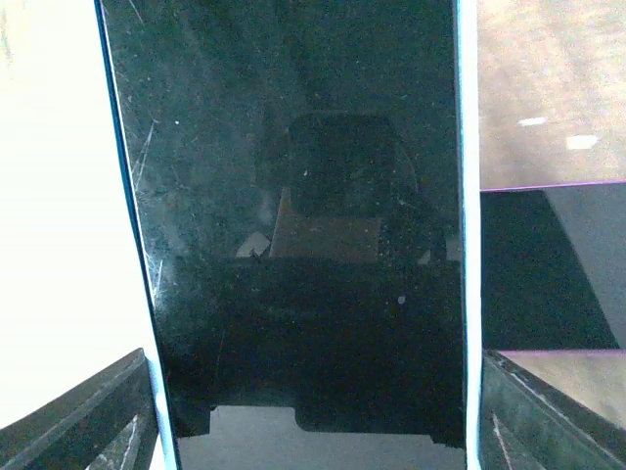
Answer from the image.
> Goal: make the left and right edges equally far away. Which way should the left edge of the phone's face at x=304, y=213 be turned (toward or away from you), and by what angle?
turn it 2° toward me
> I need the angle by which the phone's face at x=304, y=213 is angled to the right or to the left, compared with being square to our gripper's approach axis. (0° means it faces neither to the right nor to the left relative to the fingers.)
0°
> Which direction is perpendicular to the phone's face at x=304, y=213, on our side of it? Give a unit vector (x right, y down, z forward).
(-0.01, 0.15, -0.99)
